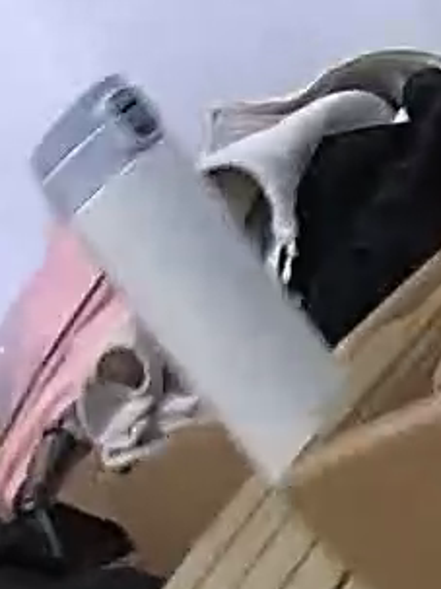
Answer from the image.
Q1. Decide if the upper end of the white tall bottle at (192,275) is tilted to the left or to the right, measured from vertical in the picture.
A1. to the left

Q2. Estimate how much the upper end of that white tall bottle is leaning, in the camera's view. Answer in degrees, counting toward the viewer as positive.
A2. 5

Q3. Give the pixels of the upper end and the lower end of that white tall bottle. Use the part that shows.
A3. (71,102) and (322,447)

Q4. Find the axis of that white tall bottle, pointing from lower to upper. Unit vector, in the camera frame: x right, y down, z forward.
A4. [-0.62, -0.77, -0.11]

